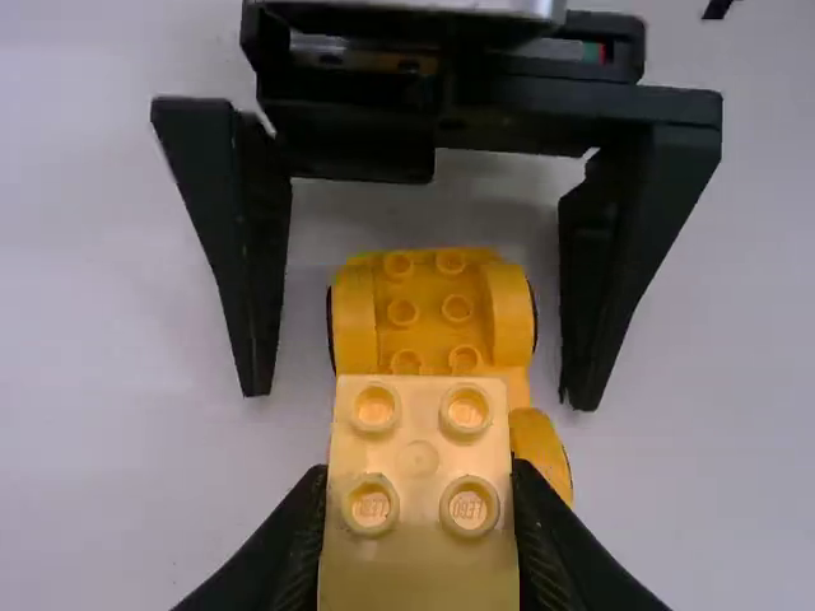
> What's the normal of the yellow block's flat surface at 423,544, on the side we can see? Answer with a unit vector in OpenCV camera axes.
x=-0.02, y=-0.41, z=-0.91
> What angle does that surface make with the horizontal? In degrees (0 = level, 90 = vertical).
5 degrees
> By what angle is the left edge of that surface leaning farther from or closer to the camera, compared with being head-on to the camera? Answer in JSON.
{"direction": "none", "degrees": 0}
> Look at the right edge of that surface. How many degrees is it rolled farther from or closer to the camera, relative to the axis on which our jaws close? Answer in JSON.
{"direction": "none", "degrees": 0}
